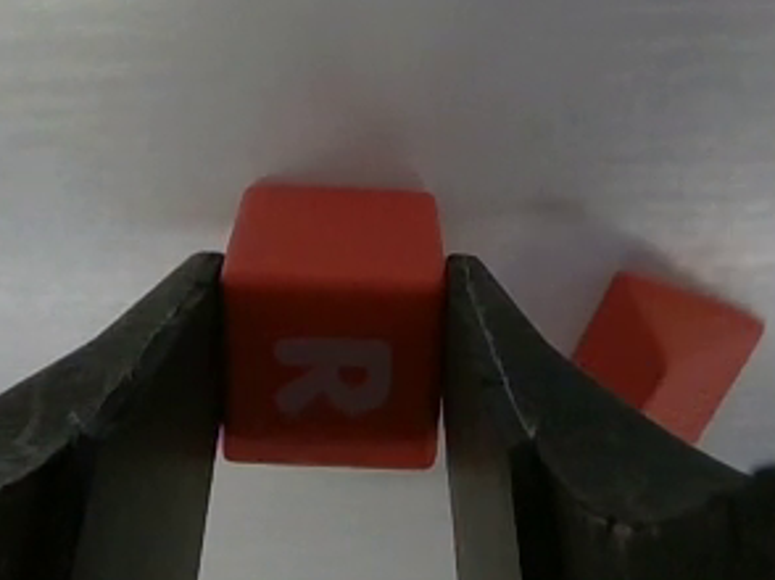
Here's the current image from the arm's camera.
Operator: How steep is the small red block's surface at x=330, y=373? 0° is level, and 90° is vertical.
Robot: 2°.
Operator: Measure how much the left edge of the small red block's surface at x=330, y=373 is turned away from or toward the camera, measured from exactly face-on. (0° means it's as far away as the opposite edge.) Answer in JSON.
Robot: {"direction": "toward", "degrees": 1}
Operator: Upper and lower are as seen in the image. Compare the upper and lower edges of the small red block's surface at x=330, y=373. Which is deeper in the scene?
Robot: The lower edge.
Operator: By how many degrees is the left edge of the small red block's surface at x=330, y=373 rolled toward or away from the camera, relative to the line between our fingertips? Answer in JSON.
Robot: {"direction": "toward", "degrees": 3}
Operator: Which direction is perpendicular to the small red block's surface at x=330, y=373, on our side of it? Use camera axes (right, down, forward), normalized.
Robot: [0.06, 0.44, -0.89]
